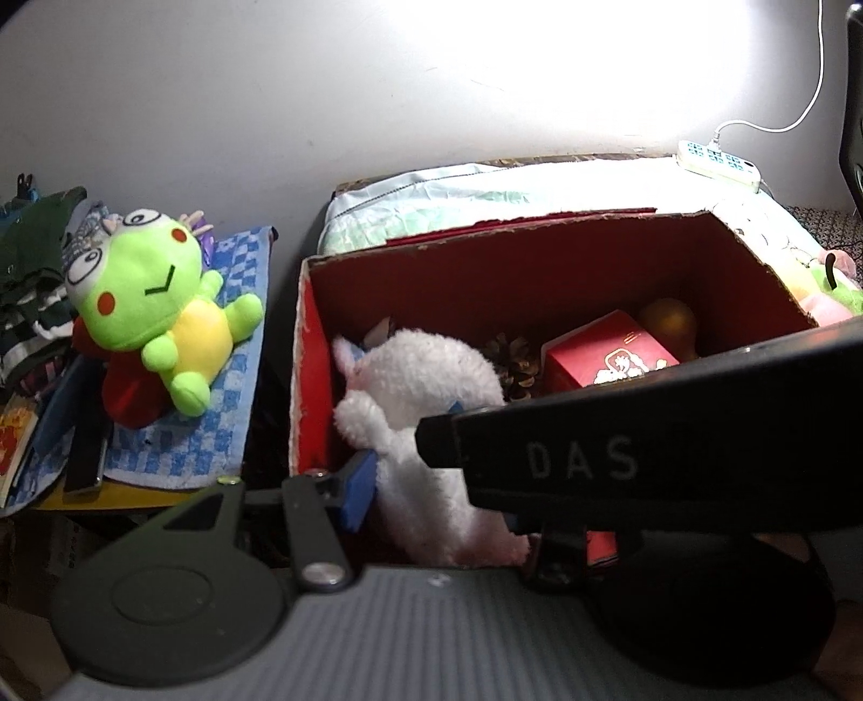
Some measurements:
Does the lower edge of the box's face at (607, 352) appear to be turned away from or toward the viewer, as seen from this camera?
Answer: toward
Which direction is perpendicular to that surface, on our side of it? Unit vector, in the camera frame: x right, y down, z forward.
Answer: x=-0.13, y=-0.66, z=-0.74
